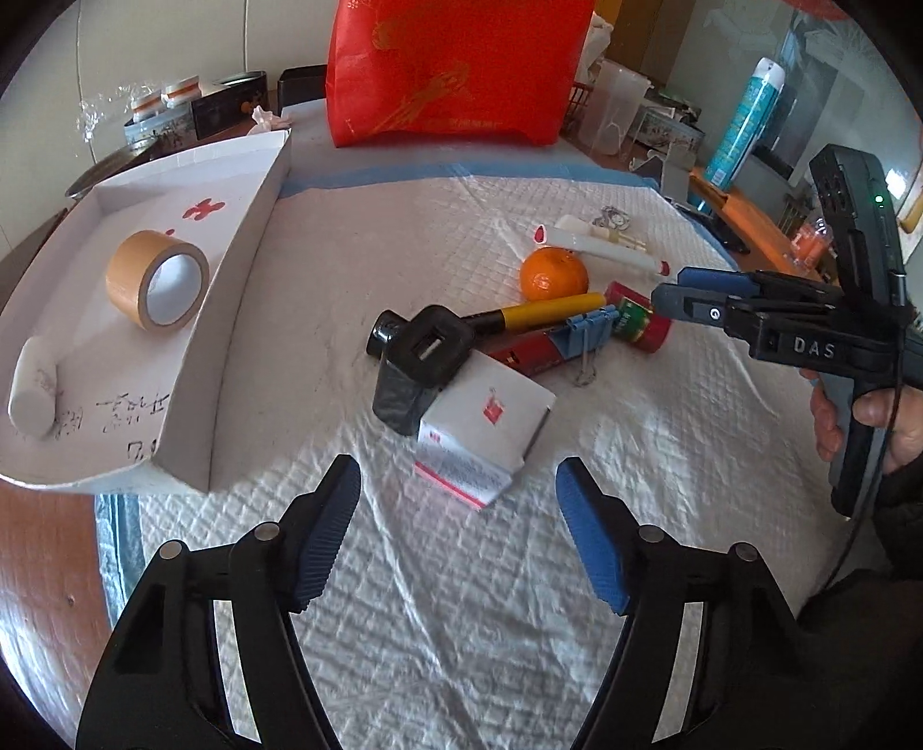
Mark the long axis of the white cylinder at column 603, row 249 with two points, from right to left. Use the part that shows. column 670, row 270 and column 535, row 233
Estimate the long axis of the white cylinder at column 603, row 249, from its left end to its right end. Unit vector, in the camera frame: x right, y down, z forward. x=0.92, y=-0.03, z=0.40
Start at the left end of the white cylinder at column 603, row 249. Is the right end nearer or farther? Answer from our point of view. farther
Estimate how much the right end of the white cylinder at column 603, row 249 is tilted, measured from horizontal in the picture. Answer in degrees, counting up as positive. -15
